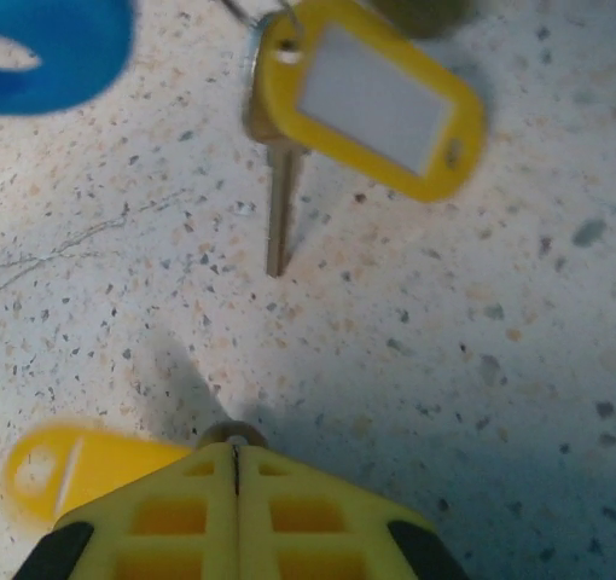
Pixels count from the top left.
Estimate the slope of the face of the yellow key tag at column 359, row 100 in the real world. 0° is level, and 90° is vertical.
63 deg.

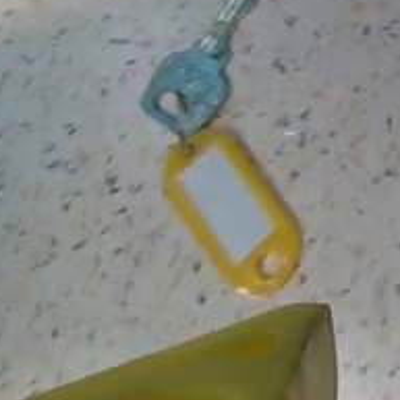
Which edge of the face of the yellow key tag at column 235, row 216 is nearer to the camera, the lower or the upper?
Lower.

